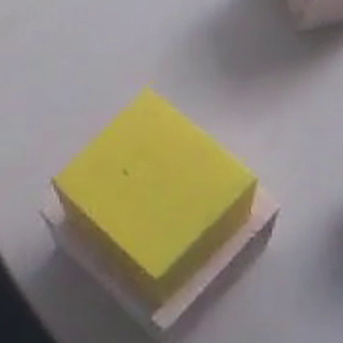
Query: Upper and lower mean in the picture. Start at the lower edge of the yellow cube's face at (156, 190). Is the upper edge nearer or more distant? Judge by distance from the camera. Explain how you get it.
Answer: Normal (right, down, forward): [0.00, -0.30, -0.96]
Result: More distant
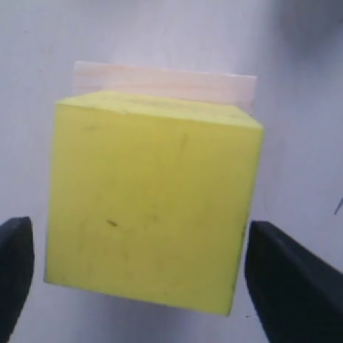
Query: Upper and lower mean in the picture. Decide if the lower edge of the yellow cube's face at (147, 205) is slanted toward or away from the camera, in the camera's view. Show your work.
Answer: Normal (right, down, forward): [-0.05, 0.26, -0.96]
Result: Away from the camera
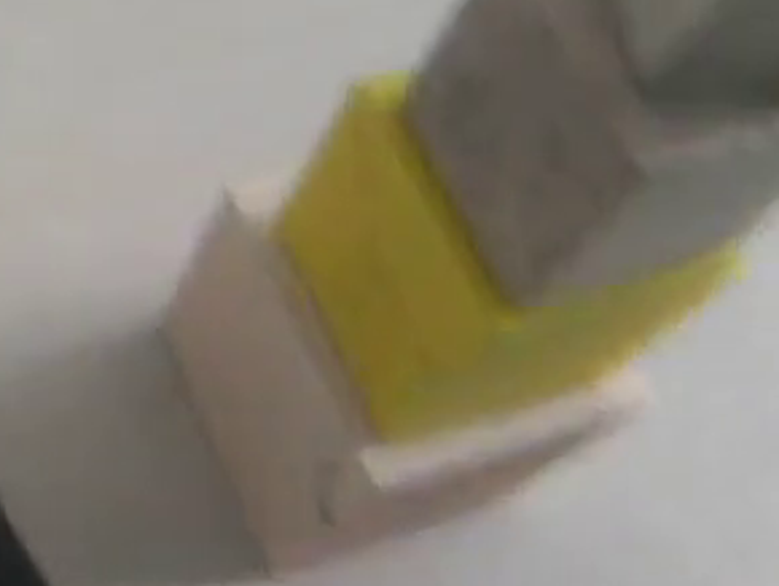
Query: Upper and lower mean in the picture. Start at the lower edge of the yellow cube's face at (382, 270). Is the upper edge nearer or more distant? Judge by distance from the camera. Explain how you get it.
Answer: Normal (right, down, forward): [-0.82, 0.23, -0.52]
Result: Nearer
